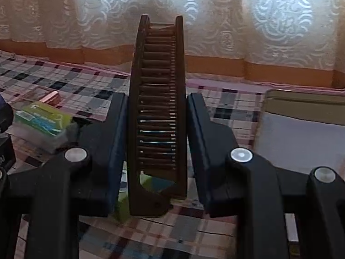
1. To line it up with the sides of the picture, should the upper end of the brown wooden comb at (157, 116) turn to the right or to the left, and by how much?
turn it 1 degree left
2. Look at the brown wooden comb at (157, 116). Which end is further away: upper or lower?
upper
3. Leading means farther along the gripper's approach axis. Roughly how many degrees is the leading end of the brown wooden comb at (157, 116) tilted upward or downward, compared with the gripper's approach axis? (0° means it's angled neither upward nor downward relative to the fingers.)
36 degrees up
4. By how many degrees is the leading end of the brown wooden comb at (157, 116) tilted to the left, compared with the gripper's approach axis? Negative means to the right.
-2
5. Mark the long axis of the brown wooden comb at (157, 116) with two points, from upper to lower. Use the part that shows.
(159, 15) and (154, 217)
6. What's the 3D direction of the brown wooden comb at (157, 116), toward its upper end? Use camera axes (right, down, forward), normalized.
[0.00, -0.95, 0.32]
